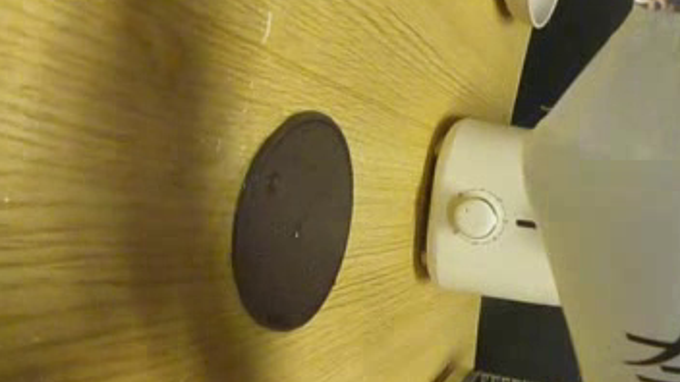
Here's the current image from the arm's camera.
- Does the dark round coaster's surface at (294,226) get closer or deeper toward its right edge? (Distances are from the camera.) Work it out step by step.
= Normal (right, down, forward): (0.87, 0.19, -0.45)
Result: deeper
